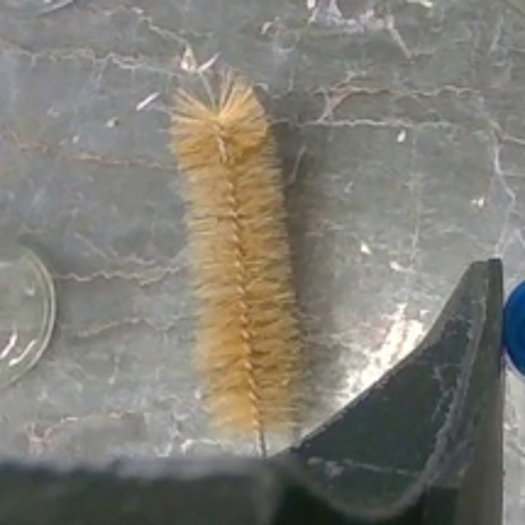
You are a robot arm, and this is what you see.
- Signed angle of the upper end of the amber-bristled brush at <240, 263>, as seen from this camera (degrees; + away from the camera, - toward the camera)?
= 6
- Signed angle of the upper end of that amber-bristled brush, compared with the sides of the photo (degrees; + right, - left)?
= -5
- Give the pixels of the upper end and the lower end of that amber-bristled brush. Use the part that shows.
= <225, 77> and <256, 454>
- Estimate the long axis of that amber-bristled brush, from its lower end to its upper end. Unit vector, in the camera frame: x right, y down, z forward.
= x=-0.10, y=-0.99, z=0.11
